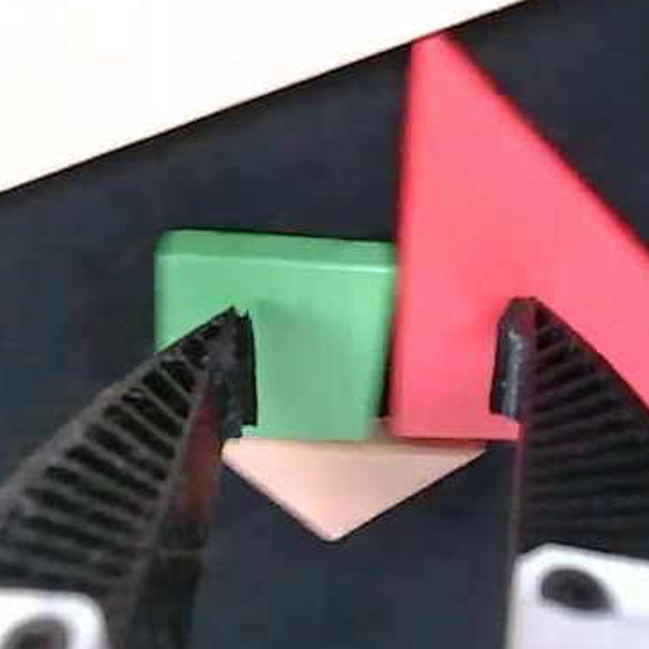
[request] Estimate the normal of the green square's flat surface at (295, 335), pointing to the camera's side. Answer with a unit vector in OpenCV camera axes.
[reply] [0.00, 0.53, -0.85]
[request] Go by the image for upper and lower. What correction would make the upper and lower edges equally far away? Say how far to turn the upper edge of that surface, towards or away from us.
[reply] turn it away from us by 33 degrees
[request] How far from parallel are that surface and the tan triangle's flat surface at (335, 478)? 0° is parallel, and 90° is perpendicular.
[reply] 3 degrees
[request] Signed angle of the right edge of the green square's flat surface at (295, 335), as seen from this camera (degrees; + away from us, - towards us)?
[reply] -2
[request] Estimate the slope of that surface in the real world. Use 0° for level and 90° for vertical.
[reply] 3 degrees
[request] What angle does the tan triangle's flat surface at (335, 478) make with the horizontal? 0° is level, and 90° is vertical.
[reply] 1 degree
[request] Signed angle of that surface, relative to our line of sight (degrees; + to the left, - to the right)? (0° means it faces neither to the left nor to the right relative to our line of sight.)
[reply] -3
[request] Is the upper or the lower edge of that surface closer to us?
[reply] upper
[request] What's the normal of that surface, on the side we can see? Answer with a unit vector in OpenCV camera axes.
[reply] [0.03, 0.56, -0.83]
